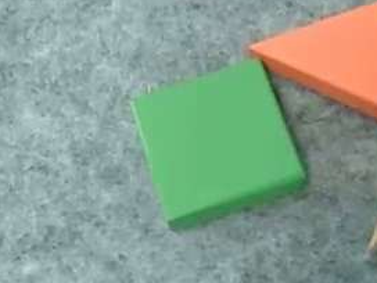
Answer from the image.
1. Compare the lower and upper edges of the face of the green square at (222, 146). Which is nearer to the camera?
The lower edge.
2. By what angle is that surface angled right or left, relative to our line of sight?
2° left.
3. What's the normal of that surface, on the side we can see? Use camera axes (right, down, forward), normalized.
(-0.08, -0.40, -0.91)
